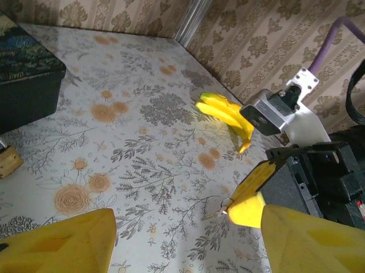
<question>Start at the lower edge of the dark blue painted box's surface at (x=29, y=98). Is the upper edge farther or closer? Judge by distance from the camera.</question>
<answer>Closer.</answer>
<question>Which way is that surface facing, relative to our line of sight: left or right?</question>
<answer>Right.</answer>
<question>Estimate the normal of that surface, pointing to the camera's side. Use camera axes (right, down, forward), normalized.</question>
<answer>(0.76, 0.65, -0.03)</answer>
